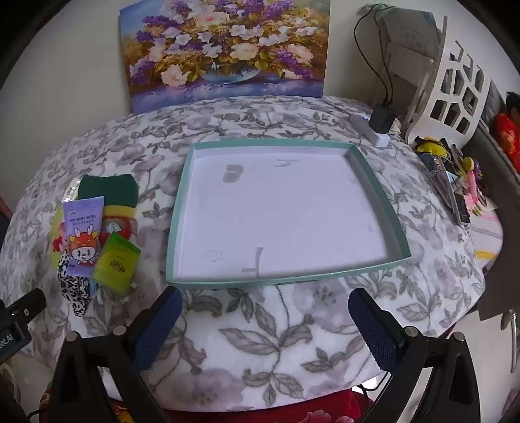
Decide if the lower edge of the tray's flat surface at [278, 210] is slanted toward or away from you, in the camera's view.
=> toward me
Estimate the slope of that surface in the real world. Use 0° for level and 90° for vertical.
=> 0 degrees
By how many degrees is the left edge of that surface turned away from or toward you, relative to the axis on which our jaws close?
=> toward me by 2 degrees
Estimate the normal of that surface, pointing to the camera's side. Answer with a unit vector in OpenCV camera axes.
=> (0.03, -0.59, -0.80)
